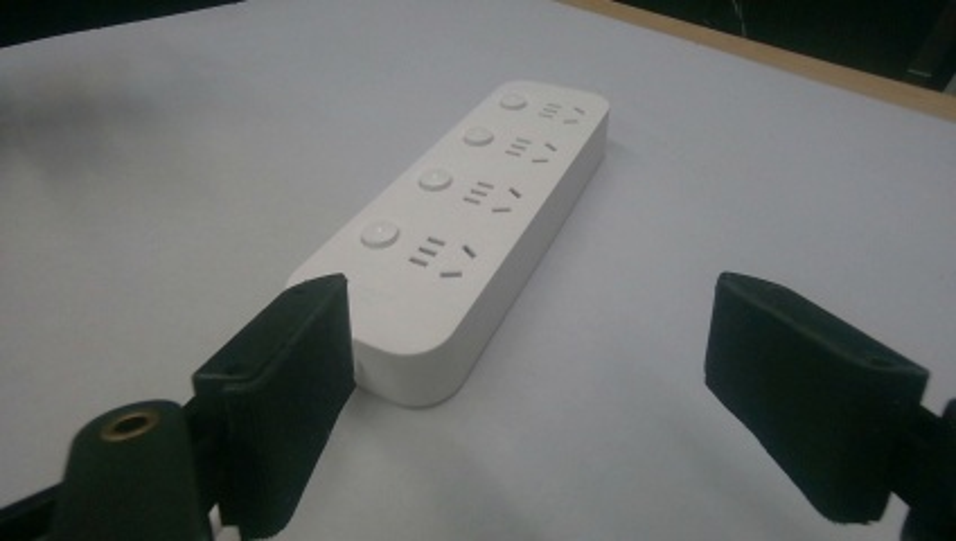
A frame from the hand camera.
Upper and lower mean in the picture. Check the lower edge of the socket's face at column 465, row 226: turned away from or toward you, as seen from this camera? Toward
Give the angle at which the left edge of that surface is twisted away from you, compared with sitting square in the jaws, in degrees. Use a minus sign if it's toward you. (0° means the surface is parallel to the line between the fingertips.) 2
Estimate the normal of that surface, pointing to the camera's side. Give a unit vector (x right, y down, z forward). x=-0.03, y=-0.72, z=-0.69
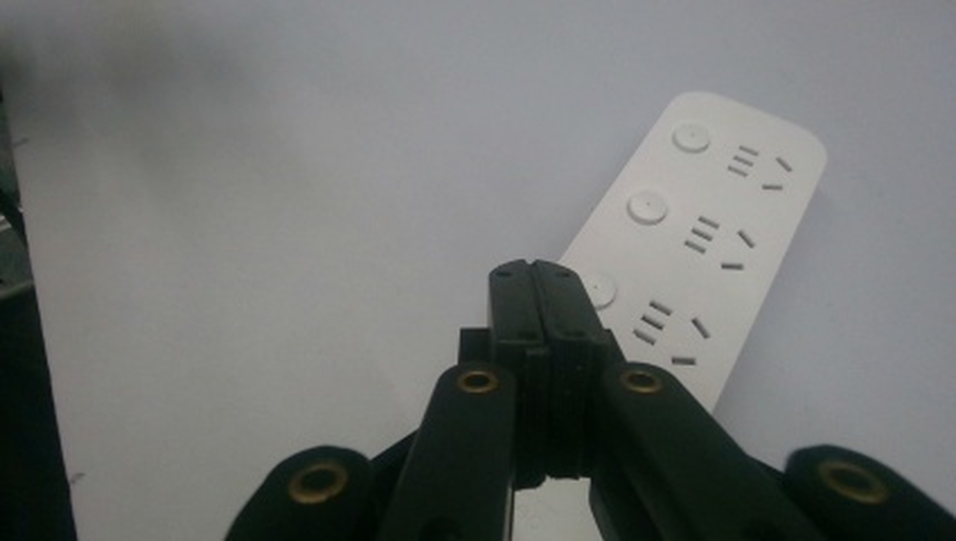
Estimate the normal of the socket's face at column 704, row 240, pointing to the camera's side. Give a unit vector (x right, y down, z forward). x=-0.05, y=-0.49, z=-0.87
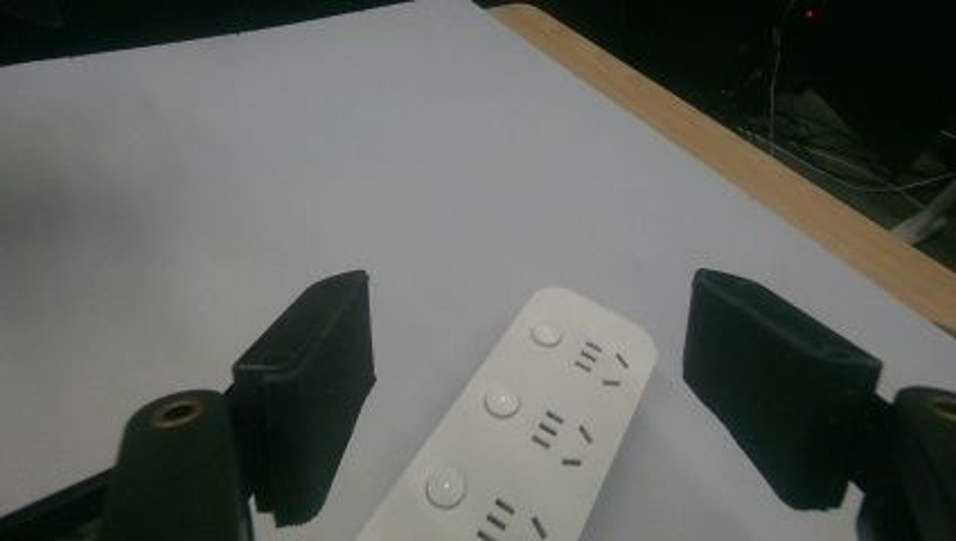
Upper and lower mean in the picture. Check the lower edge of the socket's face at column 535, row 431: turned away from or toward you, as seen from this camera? Toward
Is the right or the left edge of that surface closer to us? The left edge
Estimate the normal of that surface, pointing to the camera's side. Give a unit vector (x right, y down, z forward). x=0.10, y=-0.65, z=-0.75
